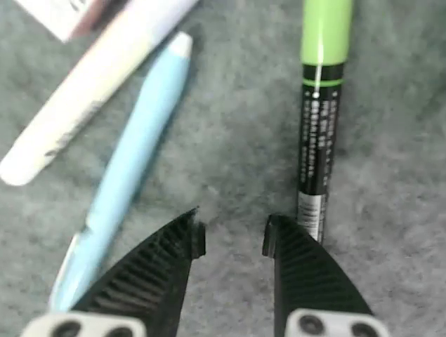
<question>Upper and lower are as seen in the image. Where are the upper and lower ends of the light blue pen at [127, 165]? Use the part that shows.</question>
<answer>[185, 33] and [61, 313]</answer>
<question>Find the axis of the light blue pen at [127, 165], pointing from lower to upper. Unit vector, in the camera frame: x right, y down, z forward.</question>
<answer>[0.47, -0.79, -0.40]</answer>
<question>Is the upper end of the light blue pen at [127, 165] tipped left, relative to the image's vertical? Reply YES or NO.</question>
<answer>NO</answer>
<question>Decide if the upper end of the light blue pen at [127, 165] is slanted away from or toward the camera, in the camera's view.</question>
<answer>toward the camera</answer>
